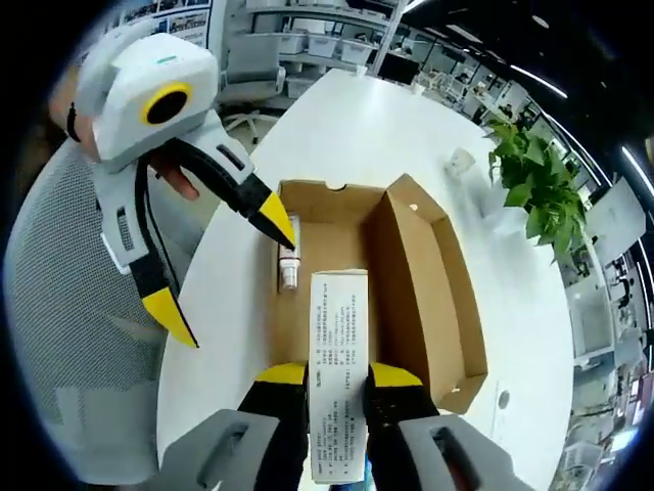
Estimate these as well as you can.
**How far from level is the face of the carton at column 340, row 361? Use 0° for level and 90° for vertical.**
14 degrees

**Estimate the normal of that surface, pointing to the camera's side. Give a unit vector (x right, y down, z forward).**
(-0.02, -0.41, -0.91)

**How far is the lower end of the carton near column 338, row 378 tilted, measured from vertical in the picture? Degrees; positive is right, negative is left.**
-1

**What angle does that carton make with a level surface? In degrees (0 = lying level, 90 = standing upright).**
7 degrees

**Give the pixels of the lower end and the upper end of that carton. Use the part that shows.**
column 336, row 484 and column 340, row 269

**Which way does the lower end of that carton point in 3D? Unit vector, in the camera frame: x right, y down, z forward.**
(-0.03, 0.91, -0.41)

